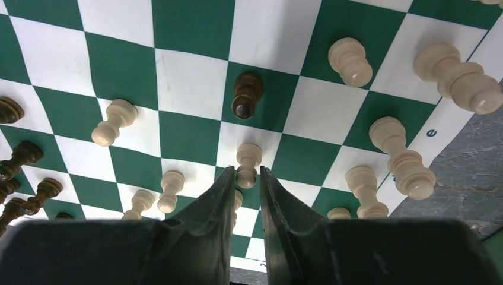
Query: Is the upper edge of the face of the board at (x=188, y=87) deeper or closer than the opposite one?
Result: closer
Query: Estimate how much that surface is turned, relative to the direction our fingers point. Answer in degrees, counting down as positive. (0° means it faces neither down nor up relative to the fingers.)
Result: -14
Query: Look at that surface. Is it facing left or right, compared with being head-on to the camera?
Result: left
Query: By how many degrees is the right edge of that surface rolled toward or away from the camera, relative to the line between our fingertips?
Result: 6° toward
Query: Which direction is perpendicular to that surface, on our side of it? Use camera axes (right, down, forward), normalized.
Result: (-0.09, 0.60, -0.80)
